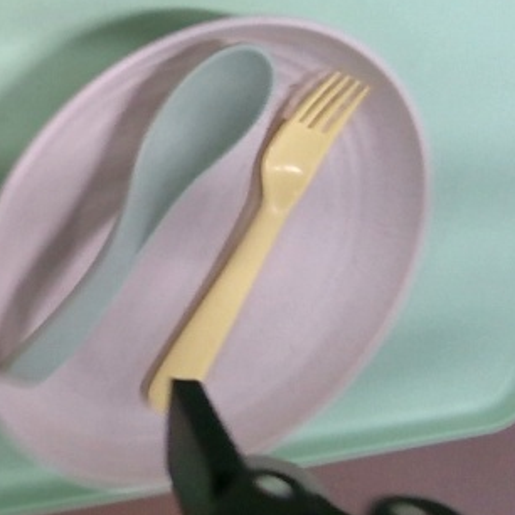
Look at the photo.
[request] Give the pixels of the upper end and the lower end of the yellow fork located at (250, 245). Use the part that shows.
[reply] (338, 71) and (163, 414)
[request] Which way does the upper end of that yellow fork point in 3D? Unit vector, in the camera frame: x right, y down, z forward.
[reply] (0.44, -0.88, -0.17)
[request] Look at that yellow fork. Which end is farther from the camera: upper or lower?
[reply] the lower end
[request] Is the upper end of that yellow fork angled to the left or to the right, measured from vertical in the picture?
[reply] to the right
